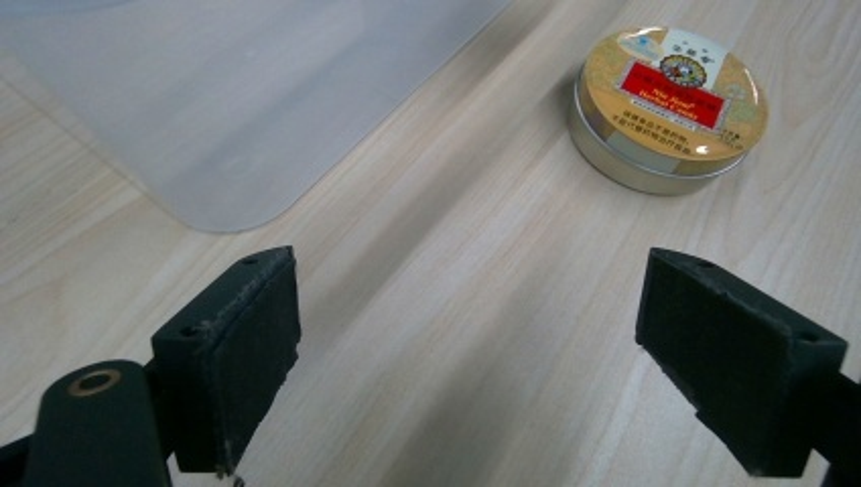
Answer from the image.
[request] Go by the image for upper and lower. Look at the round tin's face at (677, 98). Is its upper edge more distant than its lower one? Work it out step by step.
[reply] Normal (right, down, forward): [0.05, -0.45, -0.89]
Result: Yes
